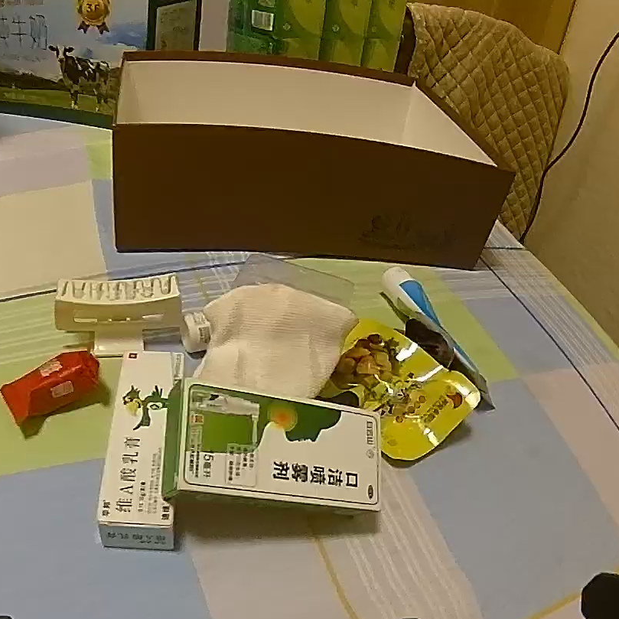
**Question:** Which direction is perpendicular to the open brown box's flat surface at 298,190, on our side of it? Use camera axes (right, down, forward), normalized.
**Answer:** (0.19, 0.66, -0.73)

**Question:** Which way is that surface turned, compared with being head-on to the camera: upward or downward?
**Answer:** Down

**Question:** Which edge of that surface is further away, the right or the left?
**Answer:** Right

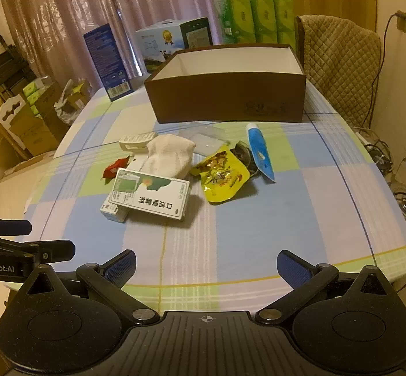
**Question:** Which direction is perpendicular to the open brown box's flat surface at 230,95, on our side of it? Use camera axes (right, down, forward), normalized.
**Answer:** (-0.20, 0.79, -0.57)

